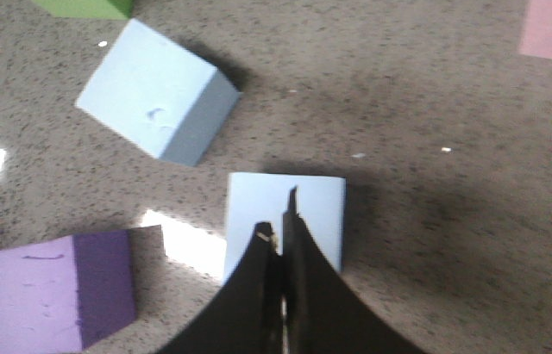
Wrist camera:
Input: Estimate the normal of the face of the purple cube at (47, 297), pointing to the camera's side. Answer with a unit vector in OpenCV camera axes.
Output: (-0.14, -0.04, -0.99)
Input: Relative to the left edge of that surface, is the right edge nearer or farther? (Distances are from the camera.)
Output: Nearer
